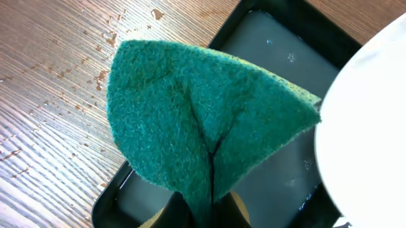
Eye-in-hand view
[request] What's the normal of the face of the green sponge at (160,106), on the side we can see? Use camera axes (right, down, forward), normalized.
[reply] [-0.09, 0.07, -0.99]
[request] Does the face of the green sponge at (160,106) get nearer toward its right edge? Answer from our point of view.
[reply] yes
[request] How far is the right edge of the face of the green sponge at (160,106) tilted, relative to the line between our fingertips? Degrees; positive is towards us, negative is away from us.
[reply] 5
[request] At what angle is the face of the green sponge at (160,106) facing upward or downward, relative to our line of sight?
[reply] 2° down
